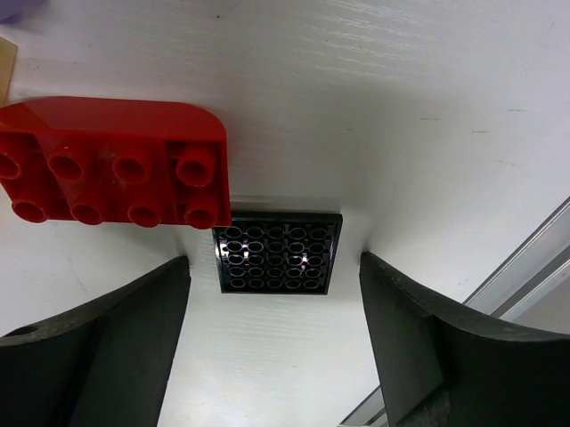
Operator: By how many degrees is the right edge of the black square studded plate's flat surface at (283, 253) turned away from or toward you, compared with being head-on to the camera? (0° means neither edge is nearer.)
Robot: 1 degree away from me
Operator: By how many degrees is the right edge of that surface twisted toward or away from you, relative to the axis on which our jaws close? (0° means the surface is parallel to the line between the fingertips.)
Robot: 1 degree away from me
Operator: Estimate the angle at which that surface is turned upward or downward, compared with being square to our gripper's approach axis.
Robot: 5 degrees upward
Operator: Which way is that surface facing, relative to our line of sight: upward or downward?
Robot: downward
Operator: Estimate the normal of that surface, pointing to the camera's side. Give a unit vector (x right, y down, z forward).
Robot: x=0.02, y=0.70, z=-0.71
